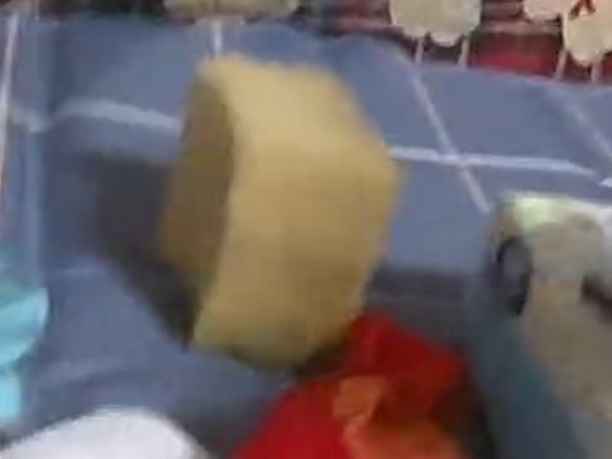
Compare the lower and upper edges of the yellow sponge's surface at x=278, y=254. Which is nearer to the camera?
the upper edge

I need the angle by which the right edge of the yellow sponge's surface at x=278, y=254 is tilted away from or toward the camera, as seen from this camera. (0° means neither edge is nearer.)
away from the camera by 8°

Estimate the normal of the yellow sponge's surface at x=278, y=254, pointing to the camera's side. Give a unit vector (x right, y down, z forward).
x=0.14, y=0.51, z=-0.85

